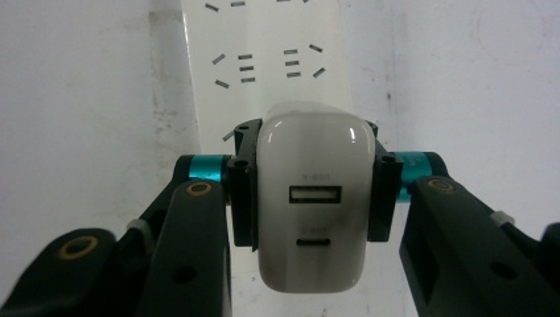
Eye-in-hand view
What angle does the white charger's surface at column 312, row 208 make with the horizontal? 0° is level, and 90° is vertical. 13 degrees.
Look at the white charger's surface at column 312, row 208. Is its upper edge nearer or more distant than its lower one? Nearer.
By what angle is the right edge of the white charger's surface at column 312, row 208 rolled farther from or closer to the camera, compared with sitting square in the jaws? 2 degrees closer.
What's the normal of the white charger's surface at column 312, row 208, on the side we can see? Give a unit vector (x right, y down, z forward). x=-0.03, y=0.22, z=-0.98
